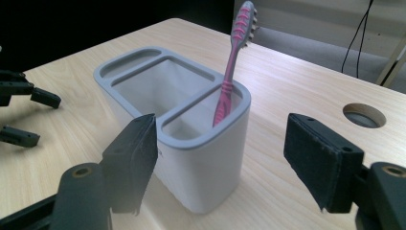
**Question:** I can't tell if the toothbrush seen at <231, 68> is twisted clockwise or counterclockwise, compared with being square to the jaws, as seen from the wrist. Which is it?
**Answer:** Clockwise

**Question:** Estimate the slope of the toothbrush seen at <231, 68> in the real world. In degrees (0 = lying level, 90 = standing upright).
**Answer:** 63°

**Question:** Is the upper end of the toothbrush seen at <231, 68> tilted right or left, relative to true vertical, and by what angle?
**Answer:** Right by 14°

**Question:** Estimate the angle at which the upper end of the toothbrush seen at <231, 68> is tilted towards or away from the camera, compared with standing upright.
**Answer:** Away by 23°

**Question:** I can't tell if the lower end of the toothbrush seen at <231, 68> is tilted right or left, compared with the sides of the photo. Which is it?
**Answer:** Left

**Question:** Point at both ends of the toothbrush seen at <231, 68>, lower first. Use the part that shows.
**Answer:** <217, 128> and <248, 0>

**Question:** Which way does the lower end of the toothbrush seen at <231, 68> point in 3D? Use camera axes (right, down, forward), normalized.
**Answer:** (-0.19, 0.91, 0.36)

